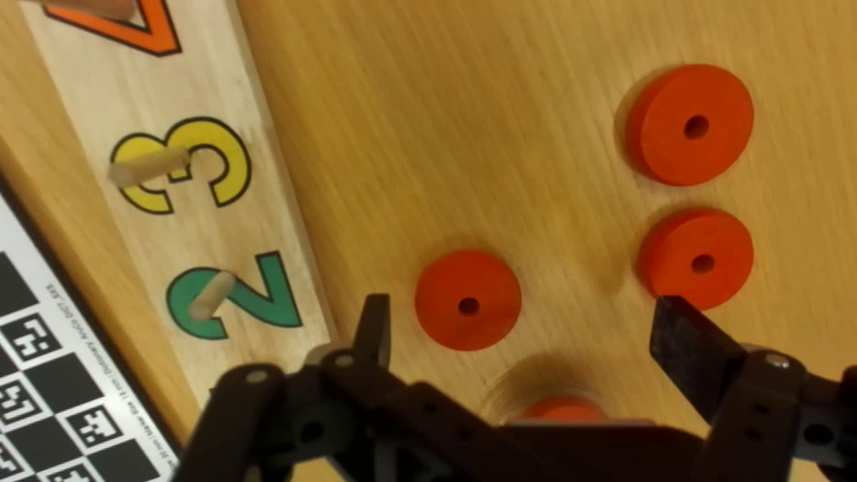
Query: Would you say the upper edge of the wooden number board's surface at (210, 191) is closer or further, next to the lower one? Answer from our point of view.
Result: Closer
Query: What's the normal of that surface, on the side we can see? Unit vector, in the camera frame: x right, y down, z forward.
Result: x=0.05, y=0.34, z=-0.94
